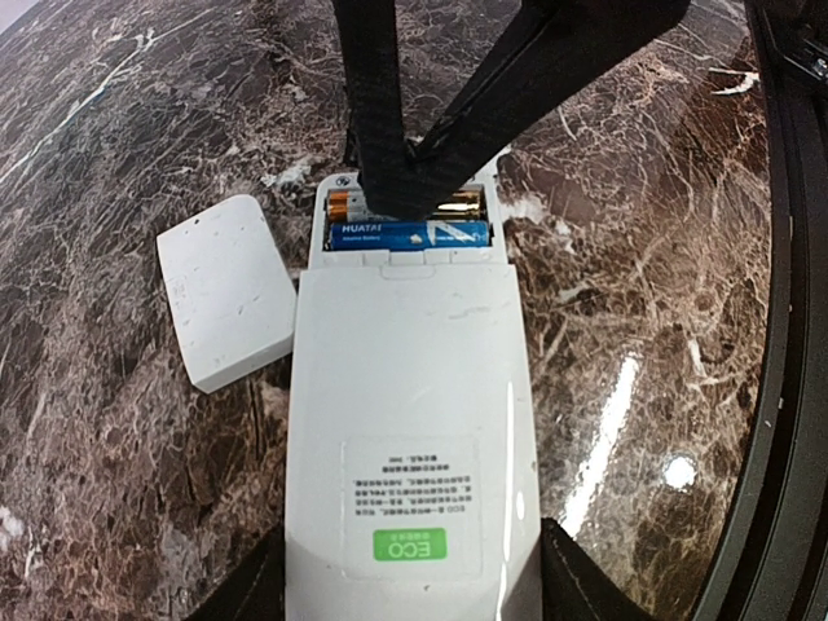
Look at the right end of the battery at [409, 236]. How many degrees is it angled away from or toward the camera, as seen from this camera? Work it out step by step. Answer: Ends: right [488, 235]; left [330, 238]
Axis, left to right (right, down, forward): x=1.00, y=-0.01, z=-0.03
Result: Toward the camera by 2°.
